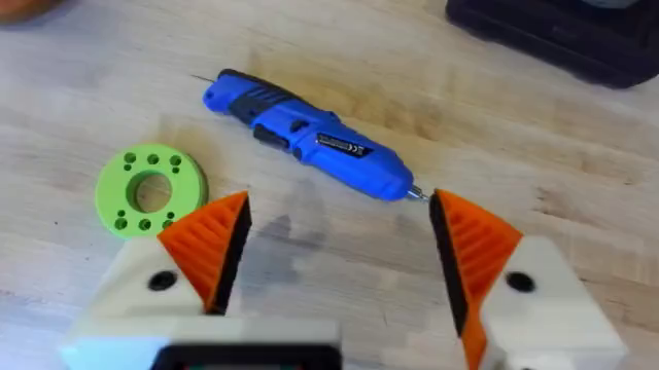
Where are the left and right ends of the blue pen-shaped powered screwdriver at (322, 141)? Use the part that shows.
(212, 79) and (426, 201)
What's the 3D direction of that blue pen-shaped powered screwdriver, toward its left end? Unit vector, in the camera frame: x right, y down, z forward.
(-0.86, -0.50, 0.05)
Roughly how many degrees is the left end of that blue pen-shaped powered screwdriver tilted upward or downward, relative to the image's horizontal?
30 degrees up
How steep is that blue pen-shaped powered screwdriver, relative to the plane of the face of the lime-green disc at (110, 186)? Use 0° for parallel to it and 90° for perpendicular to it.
4 degrees
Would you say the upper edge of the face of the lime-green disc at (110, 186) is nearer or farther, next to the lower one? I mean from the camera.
farther
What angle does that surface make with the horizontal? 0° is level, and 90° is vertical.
0 degrees
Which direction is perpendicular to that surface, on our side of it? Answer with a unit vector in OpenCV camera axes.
(0.12, -0.17, -0.98)
